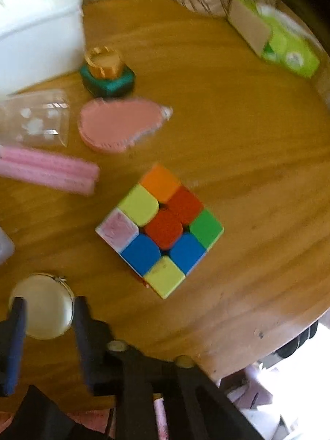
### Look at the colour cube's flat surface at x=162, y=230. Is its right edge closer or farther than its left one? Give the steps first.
Normal (right, down, forward): x=0.22, y=-0.11, z=-0.97
Result: farther

